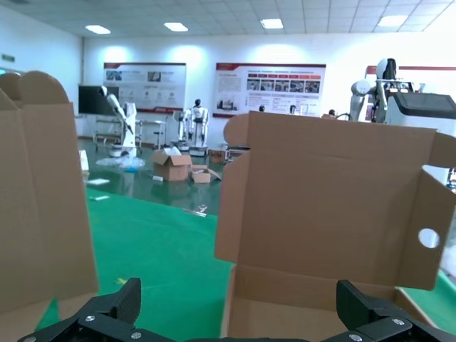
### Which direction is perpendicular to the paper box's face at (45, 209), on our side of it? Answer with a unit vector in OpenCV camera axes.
(0.47, 0.12, -0.88)

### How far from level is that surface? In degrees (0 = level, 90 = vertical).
85°.

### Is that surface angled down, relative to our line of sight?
Yes.

